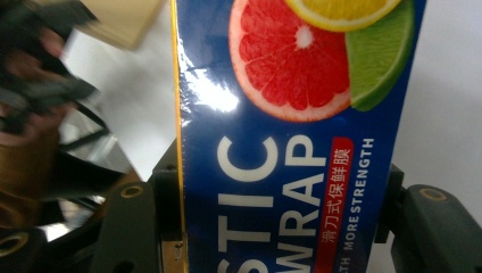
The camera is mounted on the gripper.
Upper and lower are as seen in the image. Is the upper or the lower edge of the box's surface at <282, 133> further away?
the lower edge
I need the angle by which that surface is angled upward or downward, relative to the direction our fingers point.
0°
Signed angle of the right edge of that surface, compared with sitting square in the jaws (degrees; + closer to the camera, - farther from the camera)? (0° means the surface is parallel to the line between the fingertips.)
3
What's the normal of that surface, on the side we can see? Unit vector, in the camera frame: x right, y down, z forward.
x=-0.05, y=0.31, z=-0.95
